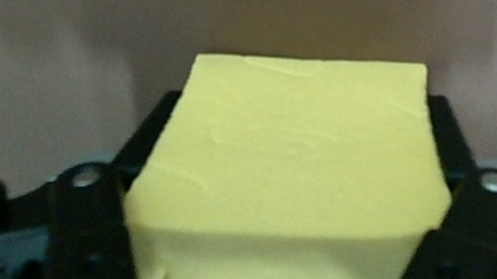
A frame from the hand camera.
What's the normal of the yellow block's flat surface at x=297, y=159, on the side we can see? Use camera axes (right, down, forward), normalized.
x=-0.04, y=-0.78, z=-0.63
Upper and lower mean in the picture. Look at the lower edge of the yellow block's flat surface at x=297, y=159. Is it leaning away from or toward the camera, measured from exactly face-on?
Toward the camera.
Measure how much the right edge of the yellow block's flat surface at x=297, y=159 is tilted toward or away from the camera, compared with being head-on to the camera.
0 degrees.
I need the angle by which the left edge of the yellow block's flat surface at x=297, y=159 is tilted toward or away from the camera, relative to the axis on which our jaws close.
3 degrees toward the camera.
